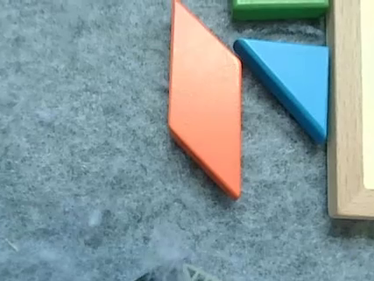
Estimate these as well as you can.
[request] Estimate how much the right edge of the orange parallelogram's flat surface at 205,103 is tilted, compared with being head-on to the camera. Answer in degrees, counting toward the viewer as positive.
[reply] -2
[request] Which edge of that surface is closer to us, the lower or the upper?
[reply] The lower edge.
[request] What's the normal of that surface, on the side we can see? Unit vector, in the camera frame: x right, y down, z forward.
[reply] [-0.01, -0.32, -0.95]
